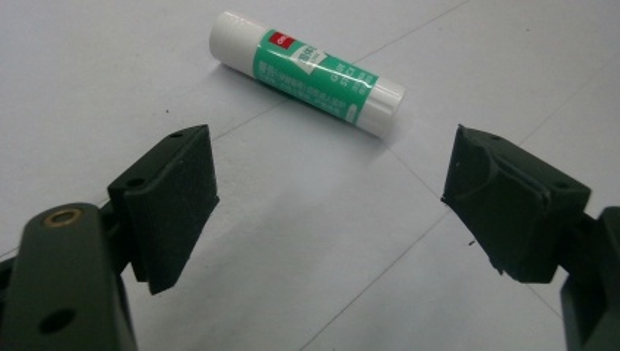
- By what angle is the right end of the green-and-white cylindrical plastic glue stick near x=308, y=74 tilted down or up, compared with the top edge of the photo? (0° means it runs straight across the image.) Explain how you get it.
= Ends: right x=397, y=114; left x=212, y=31
Result: 24° down
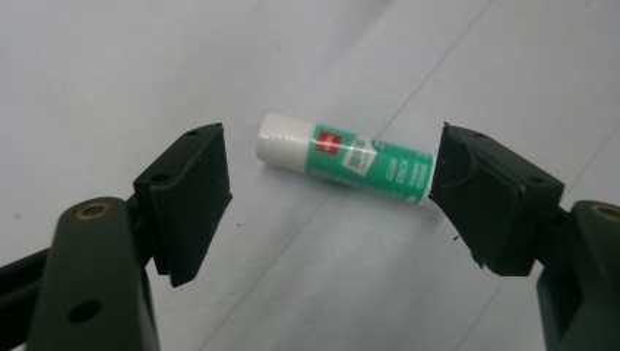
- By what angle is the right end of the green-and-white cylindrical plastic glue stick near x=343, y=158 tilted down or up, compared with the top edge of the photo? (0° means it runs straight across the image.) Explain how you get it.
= Ends: right x=430, y=182; left x=259, y=134
Result: 16° down
